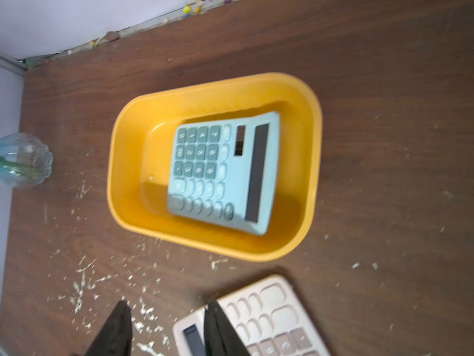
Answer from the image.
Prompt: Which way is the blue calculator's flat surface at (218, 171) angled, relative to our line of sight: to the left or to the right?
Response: to the left

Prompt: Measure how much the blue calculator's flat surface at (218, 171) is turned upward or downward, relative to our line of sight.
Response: 8° upward

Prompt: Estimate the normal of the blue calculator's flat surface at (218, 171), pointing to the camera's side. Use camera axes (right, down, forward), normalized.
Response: x=-0.37, y=-0.10, z=-0.92

